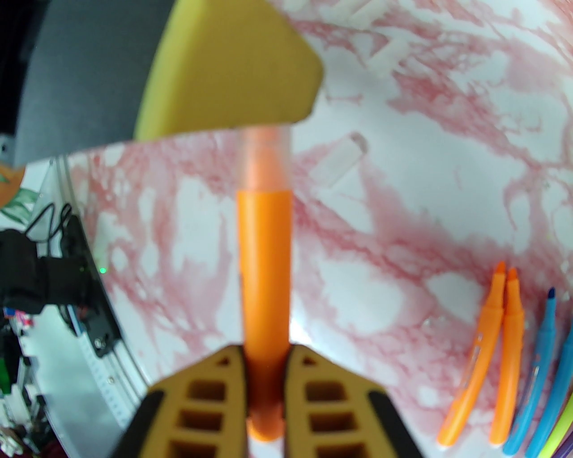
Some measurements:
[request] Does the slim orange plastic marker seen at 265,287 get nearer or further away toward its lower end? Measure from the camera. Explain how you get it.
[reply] Ends: lower 265,441; upper 265,126
Axis, upper to lower (right, down, forward): x=-0.01, y=0.99, z=0.15
Result: Further away
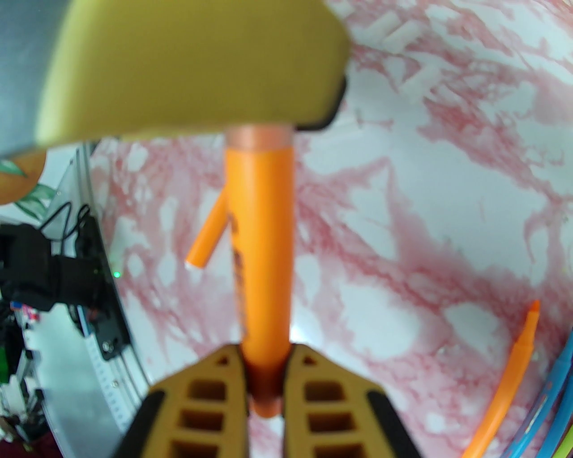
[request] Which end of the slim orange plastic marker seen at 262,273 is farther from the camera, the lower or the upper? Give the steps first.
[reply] Ends: upper 261,125; lower 265,417
Axis, lower to upper (right, down, forward): x=0.02, y=-0.93, z=-0.37
Result: Lower
